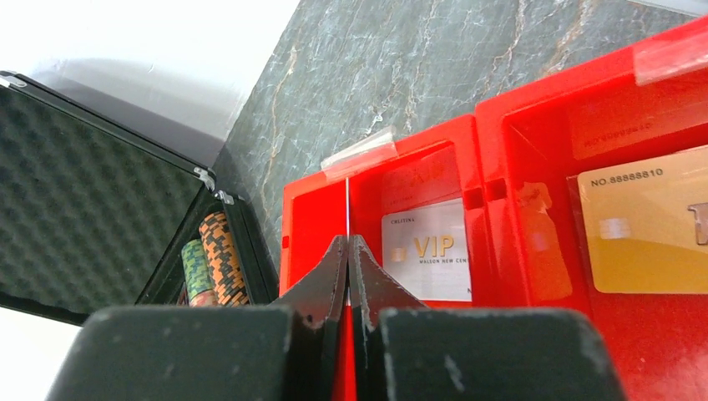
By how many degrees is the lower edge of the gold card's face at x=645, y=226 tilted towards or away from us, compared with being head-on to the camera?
6° towards us
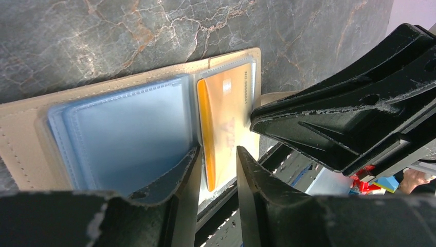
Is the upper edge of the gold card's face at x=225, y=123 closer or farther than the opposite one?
closer
